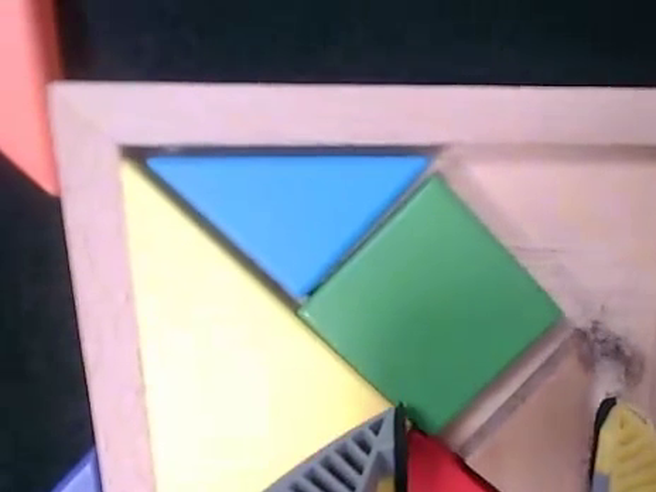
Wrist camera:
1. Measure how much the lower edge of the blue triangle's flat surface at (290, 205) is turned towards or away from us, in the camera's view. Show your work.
Normal (right, down, forward): (-0.09, 0.10, -0.99)
Result: away by 3°
